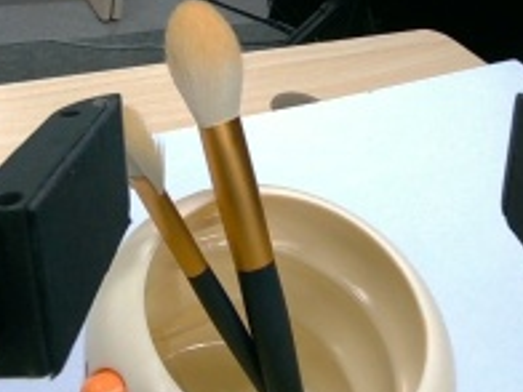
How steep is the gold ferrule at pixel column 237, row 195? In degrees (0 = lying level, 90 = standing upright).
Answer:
49°
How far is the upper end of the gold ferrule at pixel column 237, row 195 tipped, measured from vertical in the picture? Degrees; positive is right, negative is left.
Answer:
-14
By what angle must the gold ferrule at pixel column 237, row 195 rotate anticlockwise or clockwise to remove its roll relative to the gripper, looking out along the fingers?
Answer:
turn it 14° clockwise
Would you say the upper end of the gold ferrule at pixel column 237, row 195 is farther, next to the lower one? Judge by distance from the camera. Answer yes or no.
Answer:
no
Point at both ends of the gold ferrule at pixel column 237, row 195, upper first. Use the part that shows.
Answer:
column 220, row 123 and column 255, row 269
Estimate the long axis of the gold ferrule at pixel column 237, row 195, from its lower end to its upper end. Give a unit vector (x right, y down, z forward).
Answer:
x=-0.23, y=-0.95, z=-0.21
